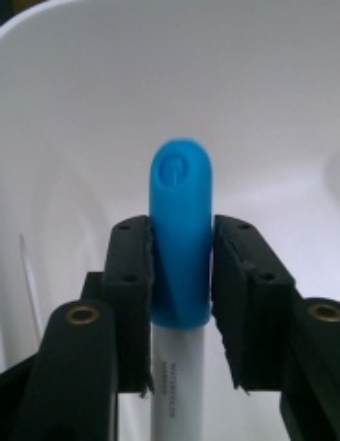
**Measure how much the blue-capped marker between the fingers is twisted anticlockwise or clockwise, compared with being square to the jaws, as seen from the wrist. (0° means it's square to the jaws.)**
Clockwise by 1 deg.

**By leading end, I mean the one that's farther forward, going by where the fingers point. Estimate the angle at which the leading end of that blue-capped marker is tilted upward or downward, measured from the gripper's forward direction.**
Up by 69 deg.

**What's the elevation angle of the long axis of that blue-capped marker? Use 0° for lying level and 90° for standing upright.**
18 deg.

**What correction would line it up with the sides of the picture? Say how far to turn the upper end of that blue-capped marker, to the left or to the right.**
Turn it left by 1 deg.

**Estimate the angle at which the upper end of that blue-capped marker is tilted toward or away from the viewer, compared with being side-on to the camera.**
Away by 1 deg.

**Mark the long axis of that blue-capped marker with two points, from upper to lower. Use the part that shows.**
(184,140) and (181,328)

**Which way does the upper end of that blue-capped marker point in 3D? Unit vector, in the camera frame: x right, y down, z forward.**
(0.02, -1.00, 0.05)

